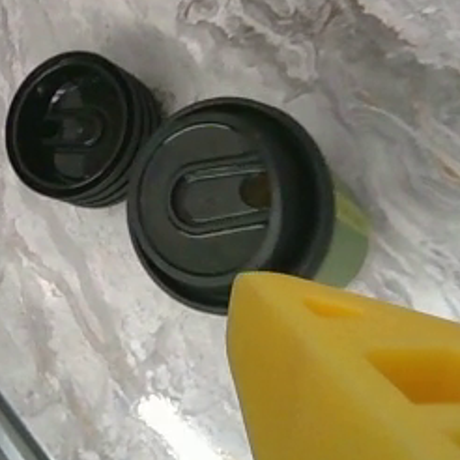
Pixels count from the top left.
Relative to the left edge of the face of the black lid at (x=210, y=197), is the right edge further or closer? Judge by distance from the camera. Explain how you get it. Normal (right, down, forward): [-0.44, -0.07, -0.90]
Result: Closer
